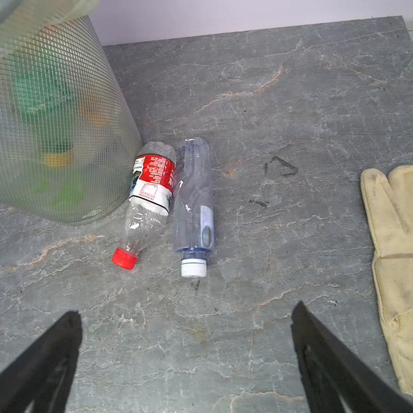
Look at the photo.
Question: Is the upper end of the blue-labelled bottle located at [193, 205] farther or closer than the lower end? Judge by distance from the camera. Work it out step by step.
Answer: Ends: upper [192, 137]; lower [194, 277]
Axis, lower to upper (right, down, forward): [-0.04, -0.96, 0.28]
Result: Farther

